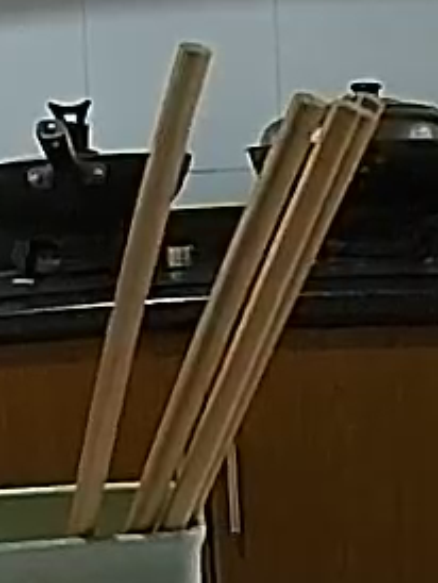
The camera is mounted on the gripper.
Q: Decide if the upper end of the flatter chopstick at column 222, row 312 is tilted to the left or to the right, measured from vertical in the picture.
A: right
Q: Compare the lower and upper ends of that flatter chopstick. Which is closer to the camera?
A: upper
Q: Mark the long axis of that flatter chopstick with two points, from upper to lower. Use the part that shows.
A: column 313, row 96 and column 136, row 531
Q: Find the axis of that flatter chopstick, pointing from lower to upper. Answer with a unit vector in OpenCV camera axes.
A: [0.34, -0.88, -0.31]
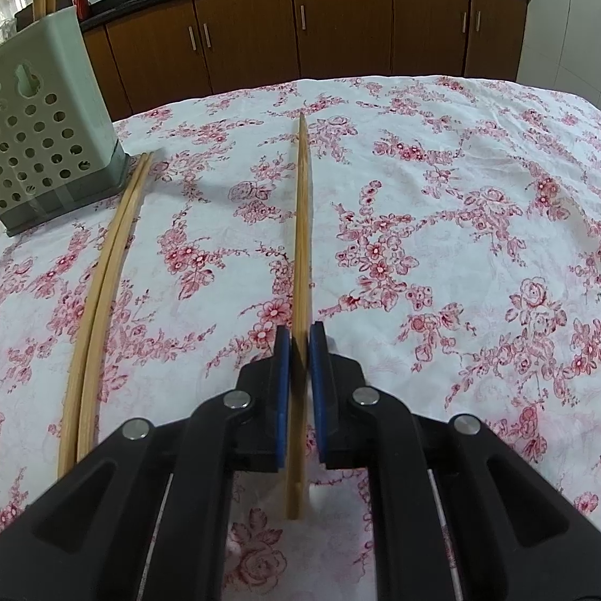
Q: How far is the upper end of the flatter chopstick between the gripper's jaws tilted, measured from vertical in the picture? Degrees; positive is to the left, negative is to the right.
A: -2
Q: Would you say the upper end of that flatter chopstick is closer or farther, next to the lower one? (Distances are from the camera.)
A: farther
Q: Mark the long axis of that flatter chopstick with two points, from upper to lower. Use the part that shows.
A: column 305, row 112 and column 295, row 519
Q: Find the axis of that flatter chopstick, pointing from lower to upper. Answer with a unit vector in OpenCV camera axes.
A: [0.02, -0.84, 0.54]
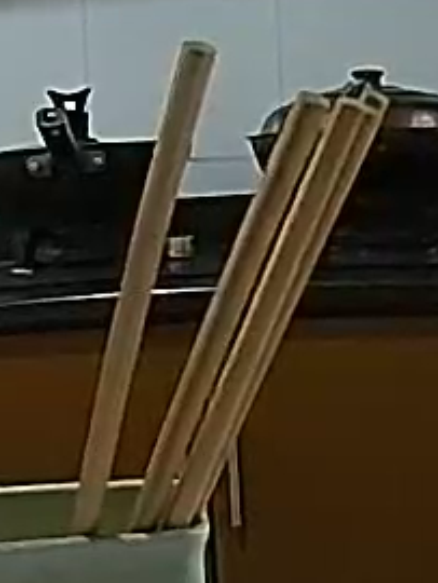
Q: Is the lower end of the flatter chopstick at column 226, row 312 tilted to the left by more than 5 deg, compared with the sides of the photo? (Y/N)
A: Y
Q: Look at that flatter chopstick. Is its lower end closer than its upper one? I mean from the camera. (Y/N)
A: N
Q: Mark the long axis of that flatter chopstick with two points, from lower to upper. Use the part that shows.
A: column 139, row 531 and column 317, row 97
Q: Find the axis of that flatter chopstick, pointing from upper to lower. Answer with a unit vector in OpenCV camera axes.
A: [-0.36, 0.90, 0.23]
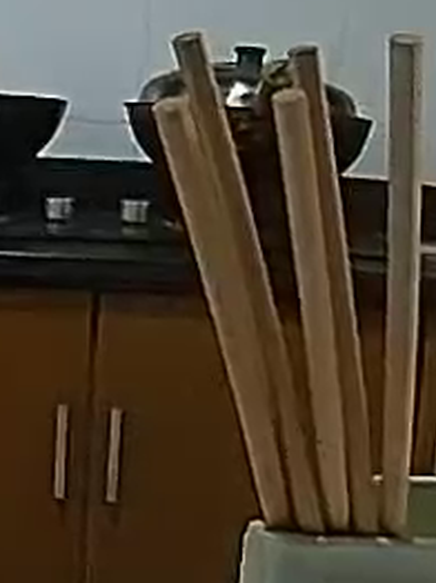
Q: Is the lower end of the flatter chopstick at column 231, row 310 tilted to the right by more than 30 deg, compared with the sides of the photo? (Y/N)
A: N
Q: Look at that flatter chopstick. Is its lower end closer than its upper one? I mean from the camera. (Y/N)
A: N
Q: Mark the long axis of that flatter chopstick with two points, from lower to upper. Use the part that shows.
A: column 287, row 527 and column 170, row 96
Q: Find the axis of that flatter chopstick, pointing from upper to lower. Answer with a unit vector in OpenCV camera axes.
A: [0.22, 0.83, 0.51]
